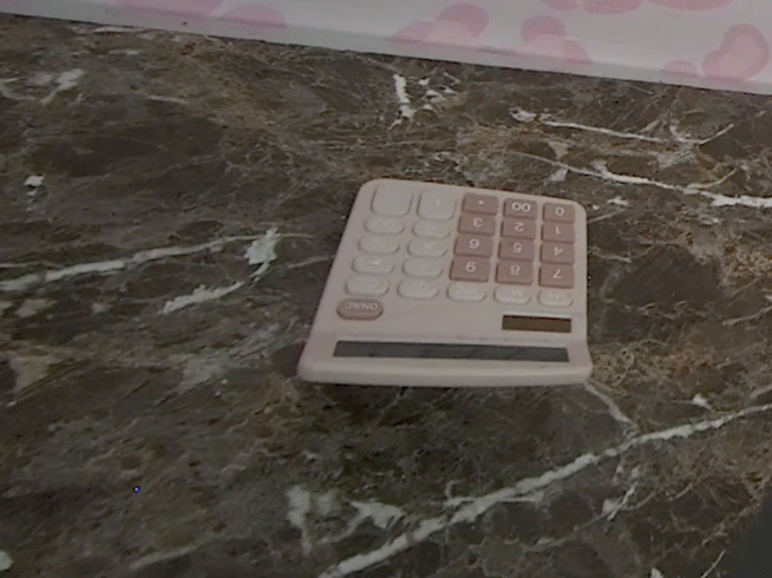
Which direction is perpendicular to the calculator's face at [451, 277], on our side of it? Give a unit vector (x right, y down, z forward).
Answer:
[0.13, -0.72, -0.68]
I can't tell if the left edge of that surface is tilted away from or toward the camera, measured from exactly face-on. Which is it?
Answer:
Toward the camera
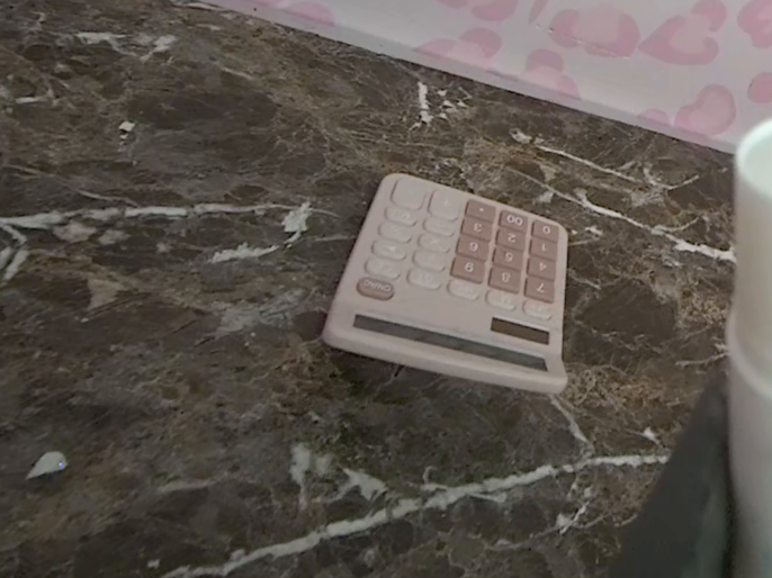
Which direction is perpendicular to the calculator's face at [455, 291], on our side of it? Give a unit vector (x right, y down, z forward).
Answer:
[0.29, -0.68, -0.67]
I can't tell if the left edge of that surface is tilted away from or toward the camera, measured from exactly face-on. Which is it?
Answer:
Toward the camera
